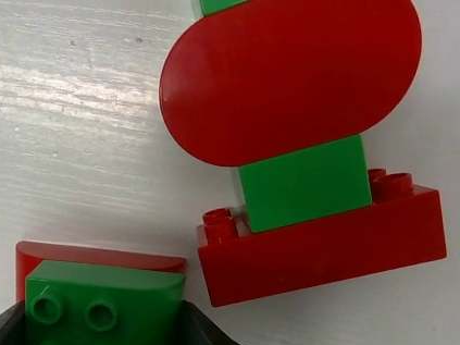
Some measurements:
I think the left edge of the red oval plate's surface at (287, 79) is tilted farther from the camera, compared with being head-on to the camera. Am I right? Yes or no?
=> no
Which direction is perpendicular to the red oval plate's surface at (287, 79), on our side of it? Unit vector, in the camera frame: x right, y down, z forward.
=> (0.08, 0.12, -0.99)
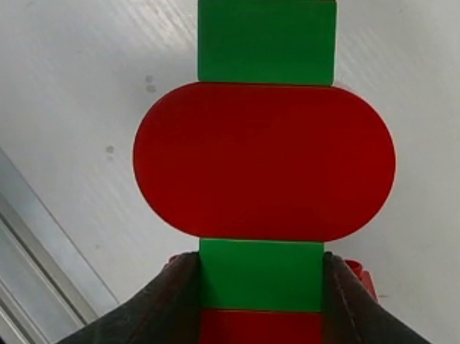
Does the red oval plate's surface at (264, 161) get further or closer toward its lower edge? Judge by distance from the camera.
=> further
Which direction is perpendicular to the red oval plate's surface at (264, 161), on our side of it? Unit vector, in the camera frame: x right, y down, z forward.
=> (-0.13, 0.23, -0.97)
